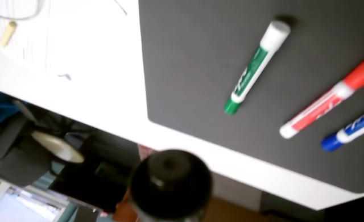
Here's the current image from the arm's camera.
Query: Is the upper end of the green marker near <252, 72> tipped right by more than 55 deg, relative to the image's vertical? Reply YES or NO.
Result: NO
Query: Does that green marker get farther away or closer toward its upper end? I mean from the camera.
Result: closer
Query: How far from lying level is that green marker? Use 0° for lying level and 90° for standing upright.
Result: 1 deg
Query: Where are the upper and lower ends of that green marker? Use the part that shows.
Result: <283, 22> and <227, 113>
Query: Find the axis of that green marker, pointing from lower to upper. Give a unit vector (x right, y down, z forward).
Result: (0.15, -0.58, -0.80)
